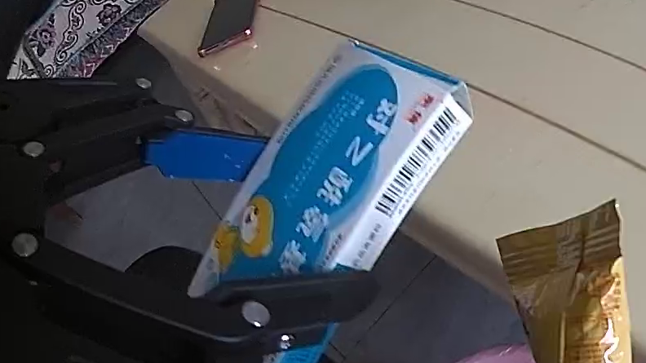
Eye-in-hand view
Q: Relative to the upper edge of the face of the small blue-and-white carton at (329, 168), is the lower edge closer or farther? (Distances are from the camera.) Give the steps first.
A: Normal (right, down, forward): (-0.62, -0.33, -0.71)
Result: Closer.
